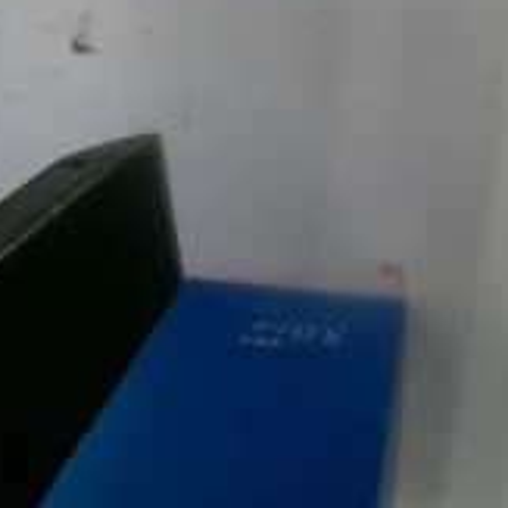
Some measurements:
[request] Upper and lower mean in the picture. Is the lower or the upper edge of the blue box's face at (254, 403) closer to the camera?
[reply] lower
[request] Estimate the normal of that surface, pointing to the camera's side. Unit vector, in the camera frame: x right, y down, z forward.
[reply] x=-0.01, y=-0.88, z=-0.48
